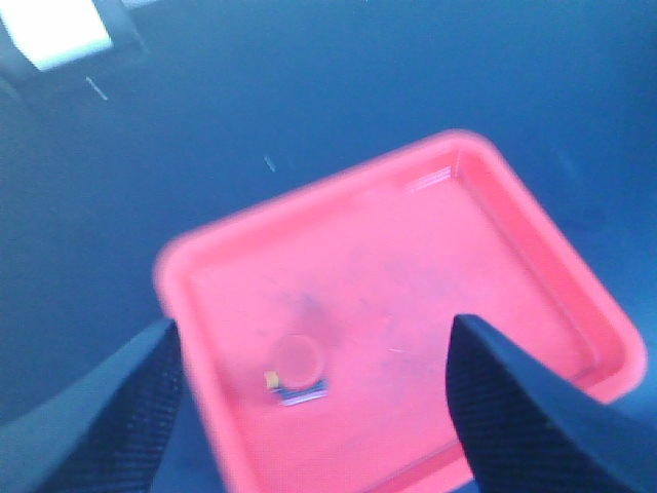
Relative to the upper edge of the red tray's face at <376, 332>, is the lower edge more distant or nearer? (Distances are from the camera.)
Nearer

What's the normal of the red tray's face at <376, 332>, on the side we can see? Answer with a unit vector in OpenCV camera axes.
x=0.00, y=-0.47, z=-0.88

